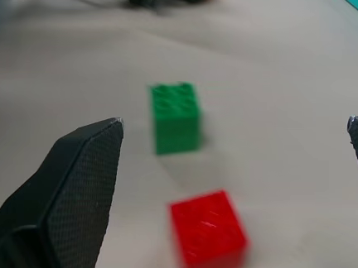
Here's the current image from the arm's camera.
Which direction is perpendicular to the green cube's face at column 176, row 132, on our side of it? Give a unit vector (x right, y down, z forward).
[0.18, 0.72, -0.67]
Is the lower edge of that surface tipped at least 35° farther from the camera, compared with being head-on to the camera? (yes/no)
Yes
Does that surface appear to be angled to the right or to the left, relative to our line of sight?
To the right
